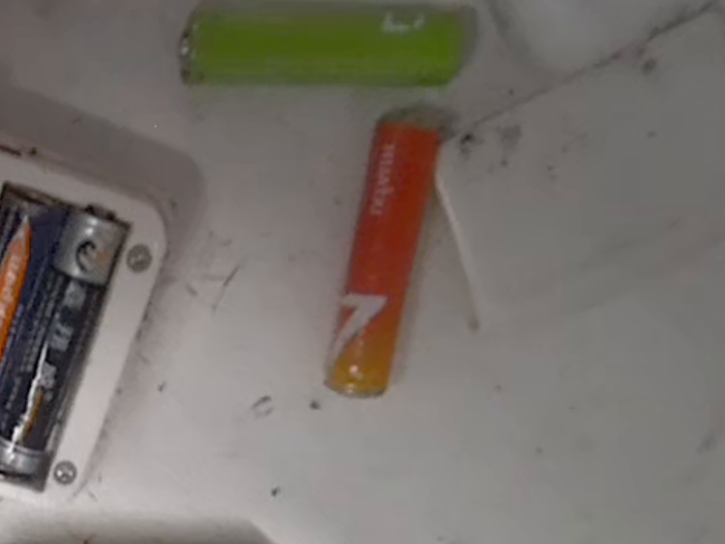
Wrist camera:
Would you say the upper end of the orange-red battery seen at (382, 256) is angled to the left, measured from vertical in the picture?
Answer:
nope
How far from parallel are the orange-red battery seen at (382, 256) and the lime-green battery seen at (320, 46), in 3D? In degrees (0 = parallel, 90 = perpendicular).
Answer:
85°
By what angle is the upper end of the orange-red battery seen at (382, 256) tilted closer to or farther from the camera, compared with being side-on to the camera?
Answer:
farther by 1°
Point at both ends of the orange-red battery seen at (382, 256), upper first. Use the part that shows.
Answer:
(416, 106) and (351, 395)
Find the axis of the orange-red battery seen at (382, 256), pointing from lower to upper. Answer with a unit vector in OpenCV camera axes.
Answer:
[0.18, -0.98, 0.00]
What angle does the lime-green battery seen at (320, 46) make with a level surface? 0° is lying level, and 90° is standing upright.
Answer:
2°
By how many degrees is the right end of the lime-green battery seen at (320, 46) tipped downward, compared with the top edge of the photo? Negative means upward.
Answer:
2
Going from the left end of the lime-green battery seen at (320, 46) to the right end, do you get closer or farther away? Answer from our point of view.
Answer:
farther away
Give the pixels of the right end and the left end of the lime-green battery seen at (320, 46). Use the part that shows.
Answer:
(471, 50) and (179, 42)
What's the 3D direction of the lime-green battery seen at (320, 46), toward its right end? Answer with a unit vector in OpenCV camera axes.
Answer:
[0.96, 0.08, 0.28]
